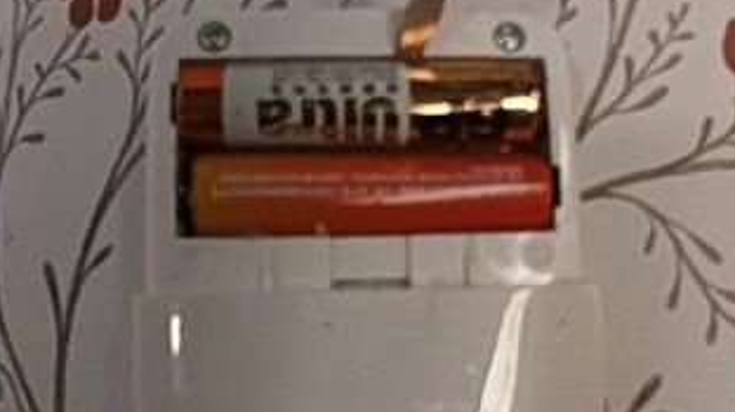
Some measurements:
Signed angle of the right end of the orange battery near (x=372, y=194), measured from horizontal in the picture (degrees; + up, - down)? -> 0
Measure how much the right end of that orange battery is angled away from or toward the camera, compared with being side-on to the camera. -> 4 deg away
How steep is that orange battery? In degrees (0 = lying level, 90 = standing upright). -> 12 deg
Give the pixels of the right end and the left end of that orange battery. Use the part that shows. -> (x=554, y=193) and (x=189, y=196)
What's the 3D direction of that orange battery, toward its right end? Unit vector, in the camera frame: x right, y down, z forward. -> [1.00, -0.01, 0.06]
